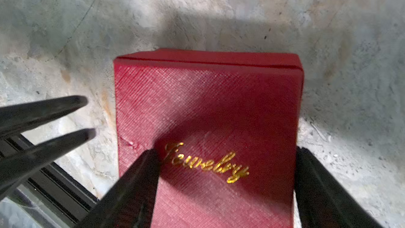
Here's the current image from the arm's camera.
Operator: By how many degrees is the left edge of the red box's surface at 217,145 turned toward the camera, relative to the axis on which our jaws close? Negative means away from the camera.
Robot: -10
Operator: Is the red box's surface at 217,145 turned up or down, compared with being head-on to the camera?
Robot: down
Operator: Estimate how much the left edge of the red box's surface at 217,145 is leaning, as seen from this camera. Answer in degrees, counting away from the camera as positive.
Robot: 13
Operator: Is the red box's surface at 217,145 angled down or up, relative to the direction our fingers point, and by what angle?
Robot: 18° up
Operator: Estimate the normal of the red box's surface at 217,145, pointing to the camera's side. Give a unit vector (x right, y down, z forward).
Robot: x=-0.26, y=0.43, z=-0.86
